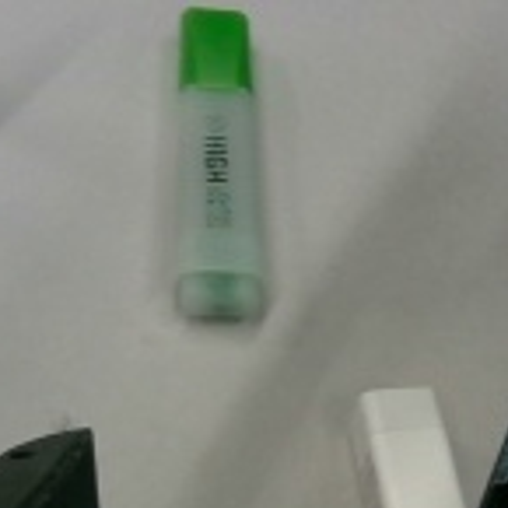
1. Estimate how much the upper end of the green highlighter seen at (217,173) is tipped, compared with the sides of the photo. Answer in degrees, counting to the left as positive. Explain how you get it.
Ends: upper (213,8); lower (220,321)
Result: 1
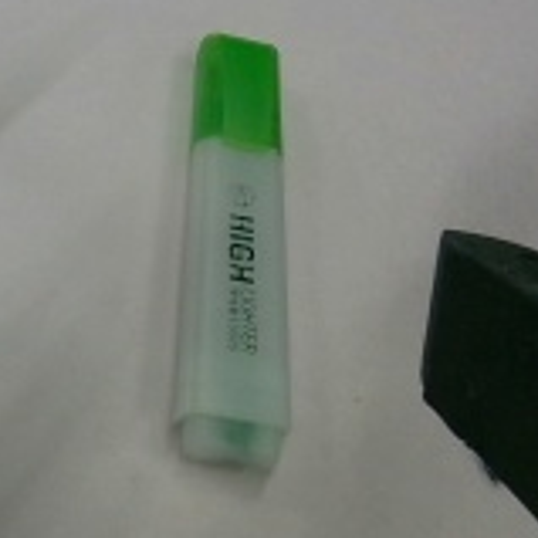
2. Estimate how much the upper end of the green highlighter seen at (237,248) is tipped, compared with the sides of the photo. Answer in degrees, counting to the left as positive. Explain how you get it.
Ends: upper (237,34); lower (236,466)
Result: 0
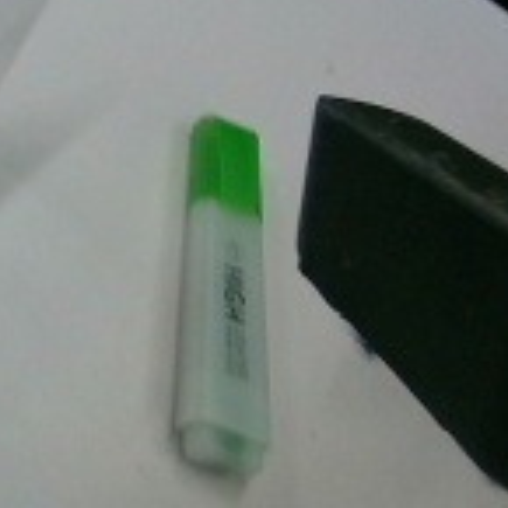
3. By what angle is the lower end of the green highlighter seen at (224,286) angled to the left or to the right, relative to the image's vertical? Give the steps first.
Ends: lower (220,471); upper (227,117)
Result: 1° left
